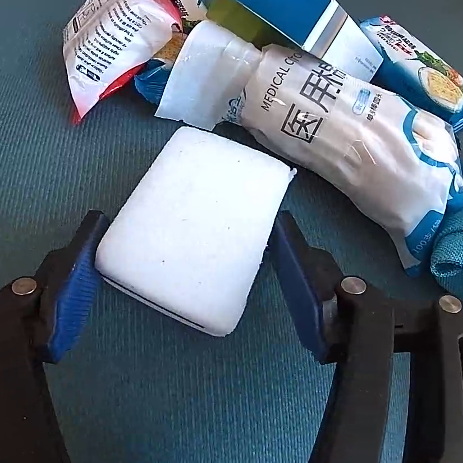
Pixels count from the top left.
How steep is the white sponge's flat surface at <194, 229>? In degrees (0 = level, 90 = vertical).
3°

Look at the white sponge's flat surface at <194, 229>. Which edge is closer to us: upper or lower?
lower

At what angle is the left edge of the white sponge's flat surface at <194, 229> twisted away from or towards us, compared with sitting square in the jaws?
towards by 3°

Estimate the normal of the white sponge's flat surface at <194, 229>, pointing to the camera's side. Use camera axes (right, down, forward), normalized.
[0.17, -0.33, -0.93]

